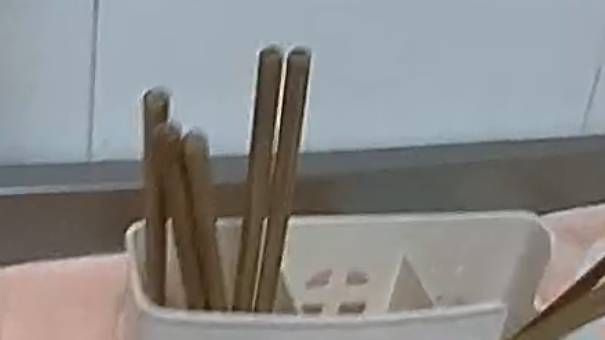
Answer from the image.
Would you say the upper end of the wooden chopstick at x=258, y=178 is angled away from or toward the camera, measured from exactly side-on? toward the camera
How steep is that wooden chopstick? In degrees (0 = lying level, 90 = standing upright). 82 deg
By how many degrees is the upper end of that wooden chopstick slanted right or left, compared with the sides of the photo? 6 deg right
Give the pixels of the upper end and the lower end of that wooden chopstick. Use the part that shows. x=272, y=45 and x=242, y=311
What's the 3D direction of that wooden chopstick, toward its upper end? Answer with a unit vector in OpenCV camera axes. x=0.12, y=-0.79, z=-0.60
